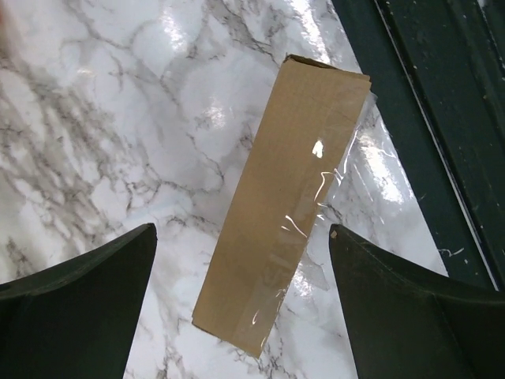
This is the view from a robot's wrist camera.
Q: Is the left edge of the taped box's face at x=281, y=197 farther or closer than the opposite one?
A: farther
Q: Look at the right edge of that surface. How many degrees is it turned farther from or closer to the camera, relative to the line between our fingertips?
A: 16° closer to the camera
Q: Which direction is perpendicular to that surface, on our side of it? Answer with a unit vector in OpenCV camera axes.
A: [-0.29, 0.05, -0.96]
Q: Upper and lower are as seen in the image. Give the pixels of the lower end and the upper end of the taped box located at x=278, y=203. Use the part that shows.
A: x=224, y=343 and x=331, y=63
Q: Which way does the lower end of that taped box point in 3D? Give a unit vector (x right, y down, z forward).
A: [-0.34, 0.93, 0.15]
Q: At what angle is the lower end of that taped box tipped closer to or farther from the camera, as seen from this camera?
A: 11° farther from the camera
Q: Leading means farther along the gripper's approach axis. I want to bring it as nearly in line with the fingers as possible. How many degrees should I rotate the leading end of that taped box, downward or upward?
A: turn it 50° downward
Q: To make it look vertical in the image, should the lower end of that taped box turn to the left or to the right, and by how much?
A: turn it 21° to the right
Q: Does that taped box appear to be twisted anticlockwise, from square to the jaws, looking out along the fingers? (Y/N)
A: N
